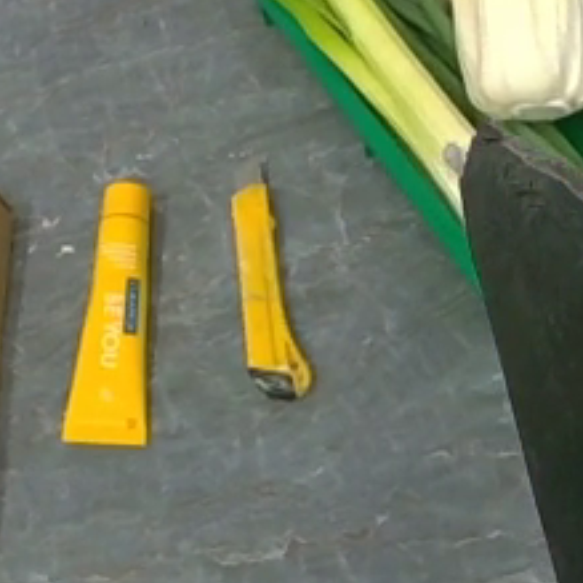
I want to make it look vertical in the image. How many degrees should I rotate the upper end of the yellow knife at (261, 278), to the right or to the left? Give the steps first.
Ends: upper (246, 162); lower (276, 401)
Result: turn it right by 7°

